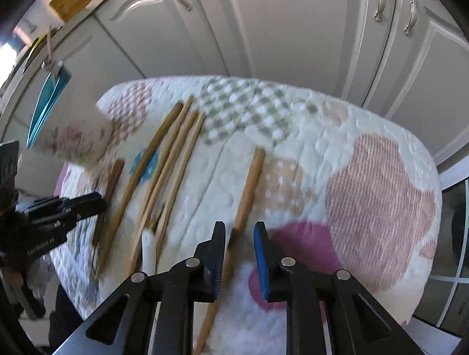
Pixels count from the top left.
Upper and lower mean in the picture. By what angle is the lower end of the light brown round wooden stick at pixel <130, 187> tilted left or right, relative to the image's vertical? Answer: left by 25°
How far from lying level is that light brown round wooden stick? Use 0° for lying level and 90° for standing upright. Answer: 1°
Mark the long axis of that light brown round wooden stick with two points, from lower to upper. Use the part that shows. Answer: <98, 279> and <181, 103>
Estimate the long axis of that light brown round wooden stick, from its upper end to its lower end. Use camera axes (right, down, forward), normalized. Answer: [-0.45, 0.88, -0.17]
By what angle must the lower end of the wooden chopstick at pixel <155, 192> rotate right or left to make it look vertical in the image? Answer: turn it right by 23°
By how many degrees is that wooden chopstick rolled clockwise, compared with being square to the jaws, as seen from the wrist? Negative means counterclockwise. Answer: 24
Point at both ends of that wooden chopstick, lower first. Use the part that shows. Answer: <125, 278> and <197, 111>
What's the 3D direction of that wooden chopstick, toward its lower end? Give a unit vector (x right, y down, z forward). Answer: [-0.37, 0.90, -0.23]
